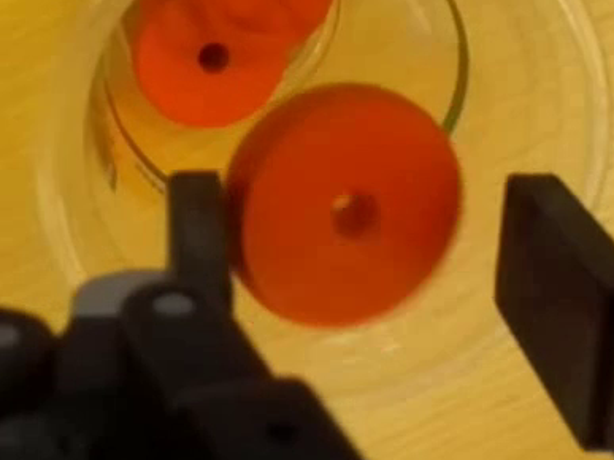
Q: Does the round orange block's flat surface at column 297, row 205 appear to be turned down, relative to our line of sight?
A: Yes
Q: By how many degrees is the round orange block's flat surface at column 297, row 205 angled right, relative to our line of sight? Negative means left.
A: 19
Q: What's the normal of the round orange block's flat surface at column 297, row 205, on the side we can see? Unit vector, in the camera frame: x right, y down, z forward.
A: (0.31, 0.36, -0.88)
